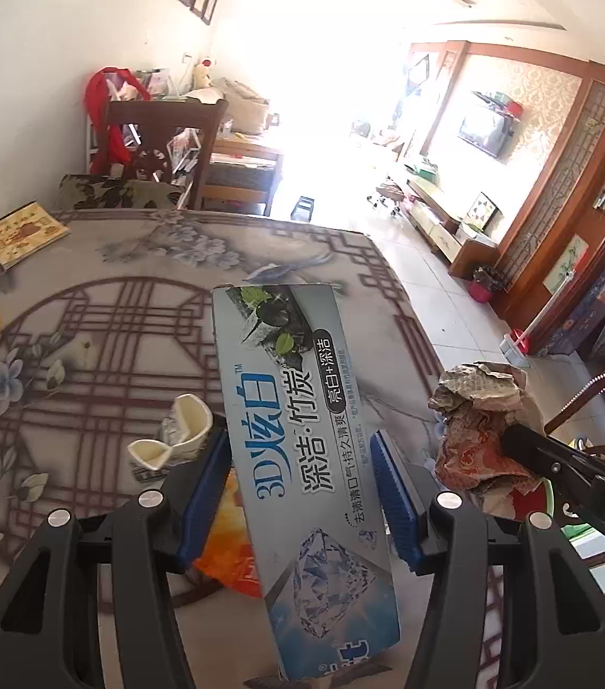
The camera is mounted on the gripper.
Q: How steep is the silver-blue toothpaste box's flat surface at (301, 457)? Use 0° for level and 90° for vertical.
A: 19°.
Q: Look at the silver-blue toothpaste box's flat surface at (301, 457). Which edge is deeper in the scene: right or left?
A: Right.
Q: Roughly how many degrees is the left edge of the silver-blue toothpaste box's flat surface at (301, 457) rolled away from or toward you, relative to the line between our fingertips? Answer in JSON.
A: {"direction": "toward", "degrees": 15}
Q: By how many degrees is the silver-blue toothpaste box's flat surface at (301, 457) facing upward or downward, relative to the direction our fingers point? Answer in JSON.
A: {"direction": "up", "degrees": 36}
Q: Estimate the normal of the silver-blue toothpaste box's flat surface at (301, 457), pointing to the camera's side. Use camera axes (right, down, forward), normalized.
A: (0.28, -0.38, -0.88)
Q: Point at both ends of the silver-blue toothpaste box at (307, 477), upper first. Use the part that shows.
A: (267, 277) and (350, 670)
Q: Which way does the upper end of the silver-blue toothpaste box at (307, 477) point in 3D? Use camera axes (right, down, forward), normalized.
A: (-0.20, -0.92, 0.34)
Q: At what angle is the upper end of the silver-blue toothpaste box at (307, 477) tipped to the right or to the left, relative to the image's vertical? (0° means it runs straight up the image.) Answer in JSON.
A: {"direction": "left", "degrees": 12}
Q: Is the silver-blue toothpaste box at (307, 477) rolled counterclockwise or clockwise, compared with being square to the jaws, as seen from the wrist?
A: CCW.
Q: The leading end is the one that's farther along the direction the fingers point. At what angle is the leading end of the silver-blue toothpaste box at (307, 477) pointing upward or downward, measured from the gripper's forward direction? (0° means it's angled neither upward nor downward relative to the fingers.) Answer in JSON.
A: {"direction": "up", "degrees": 56}
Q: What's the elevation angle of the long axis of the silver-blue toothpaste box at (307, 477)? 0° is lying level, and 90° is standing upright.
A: 19°.
